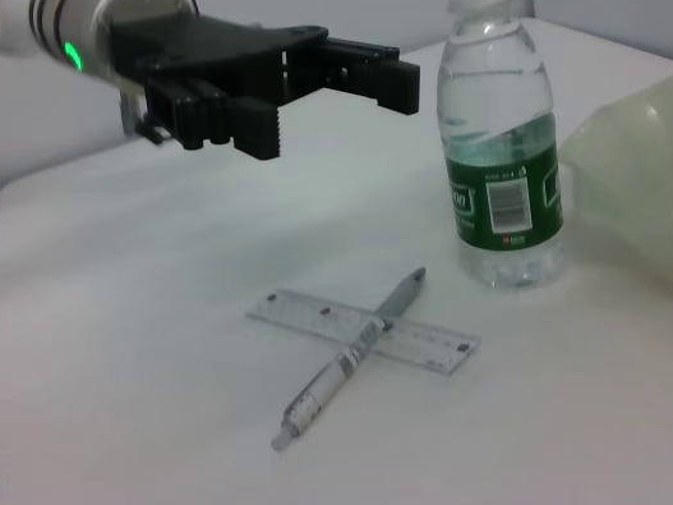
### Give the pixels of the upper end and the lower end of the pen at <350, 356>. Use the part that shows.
<425, 269> and <271, 447>

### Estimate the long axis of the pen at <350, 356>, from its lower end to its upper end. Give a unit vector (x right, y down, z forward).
(0.55, -0.52, 0.65)

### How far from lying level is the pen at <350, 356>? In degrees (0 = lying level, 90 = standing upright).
0°

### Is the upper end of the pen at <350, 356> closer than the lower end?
No

